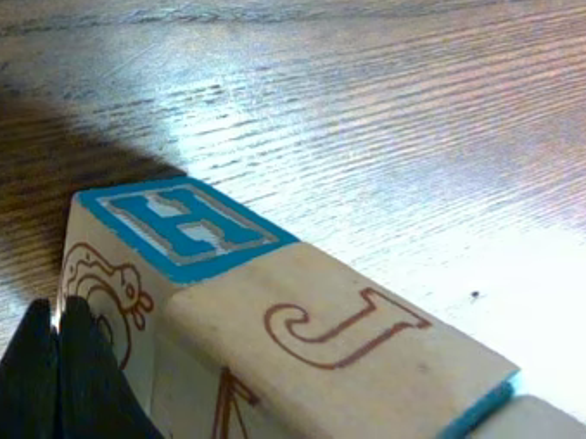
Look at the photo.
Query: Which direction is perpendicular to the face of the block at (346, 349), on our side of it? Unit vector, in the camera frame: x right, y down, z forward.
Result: (0.20, -0.85, -0.48)
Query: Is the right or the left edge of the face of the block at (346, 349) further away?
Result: right
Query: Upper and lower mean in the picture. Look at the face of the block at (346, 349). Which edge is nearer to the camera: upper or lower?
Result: lower
